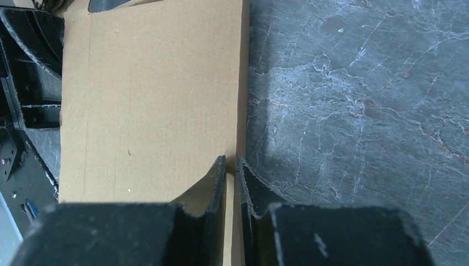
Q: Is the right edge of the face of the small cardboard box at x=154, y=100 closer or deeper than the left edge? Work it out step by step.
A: Normal (right, down, forward): x=-0.33, y=-0.02, z=-0.94
Result: Closer.
